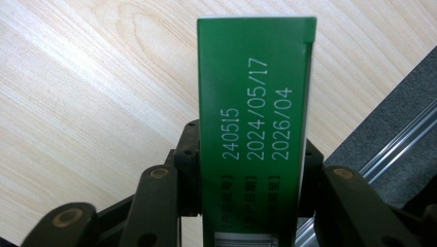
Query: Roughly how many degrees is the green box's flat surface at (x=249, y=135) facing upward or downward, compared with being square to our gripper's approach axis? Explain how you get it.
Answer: Normal (right, down, forward): x=-0.05, y=0.29, z=-0.96
Fingers: x=-0.01, y=-0.31, z=0.95
Result: up by 1°
